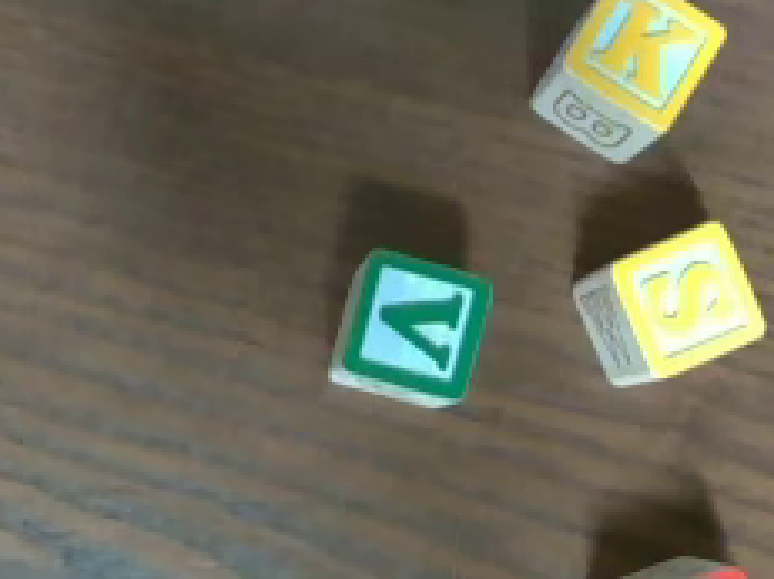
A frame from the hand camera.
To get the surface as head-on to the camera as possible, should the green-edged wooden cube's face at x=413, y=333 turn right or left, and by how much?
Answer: turn it left by 9°
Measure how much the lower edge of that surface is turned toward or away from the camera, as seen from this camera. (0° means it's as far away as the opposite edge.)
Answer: toward by 7°
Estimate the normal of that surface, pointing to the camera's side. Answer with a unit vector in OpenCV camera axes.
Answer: (0.13, -0.17, -0.98)
